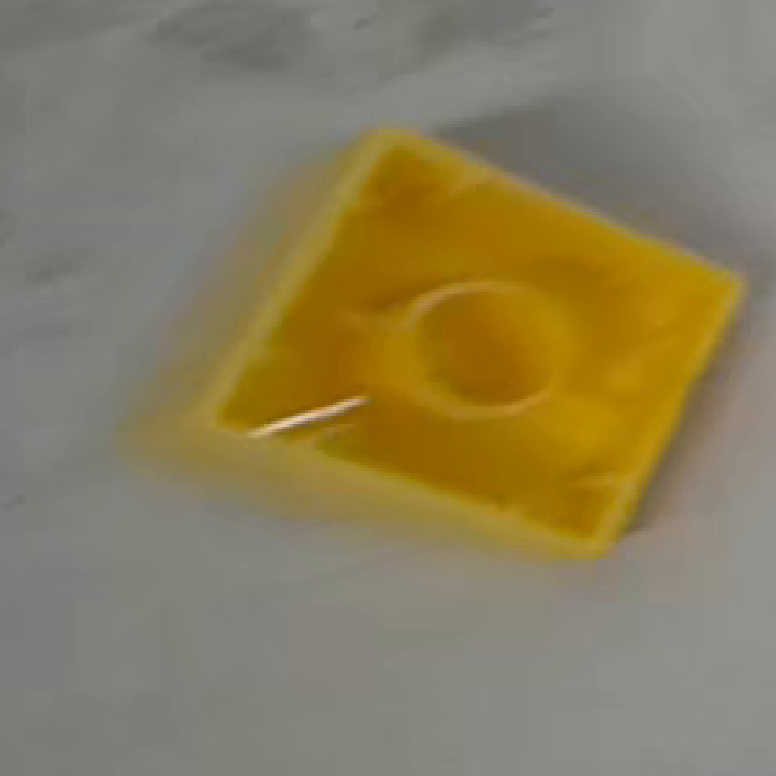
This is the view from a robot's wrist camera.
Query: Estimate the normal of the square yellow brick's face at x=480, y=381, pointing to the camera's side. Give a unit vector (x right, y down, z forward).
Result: (0.15, -0.16, -0.98)
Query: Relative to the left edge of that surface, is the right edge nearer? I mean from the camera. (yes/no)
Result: no
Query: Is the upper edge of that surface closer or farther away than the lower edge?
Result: farther away
